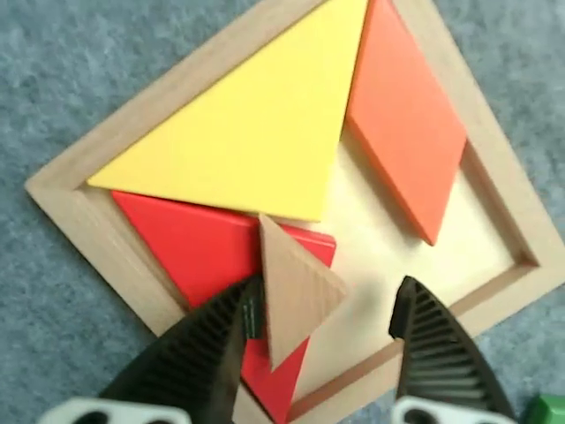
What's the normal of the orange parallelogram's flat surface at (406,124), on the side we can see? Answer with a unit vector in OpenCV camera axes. [0.06, 0.21, -0.98]
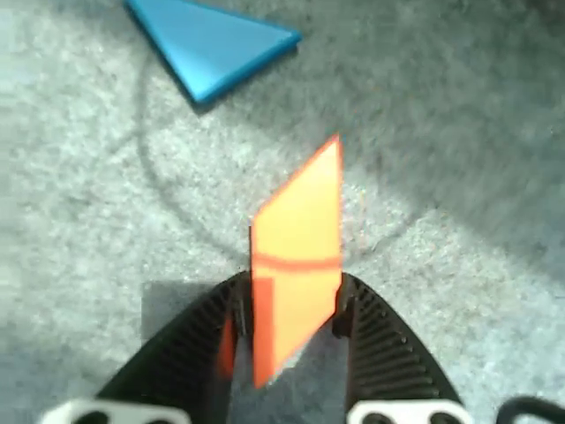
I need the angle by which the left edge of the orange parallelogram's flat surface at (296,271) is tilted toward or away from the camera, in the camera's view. 3° toward the camera
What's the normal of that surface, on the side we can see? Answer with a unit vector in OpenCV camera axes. [0.02, 0.10, -0.99]
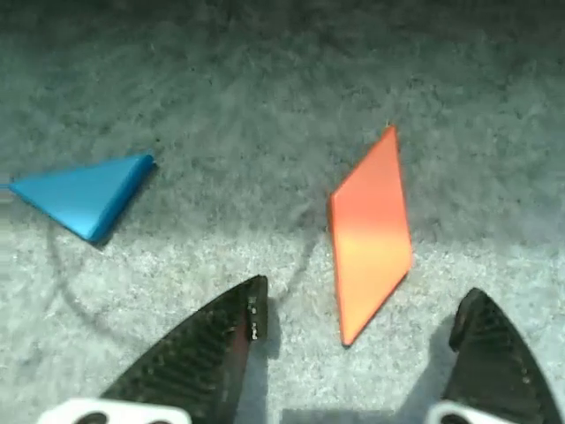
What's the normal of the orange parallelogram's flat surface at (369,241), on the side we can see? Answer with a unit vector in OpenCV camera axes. [0.00, -0.17, -0.99]
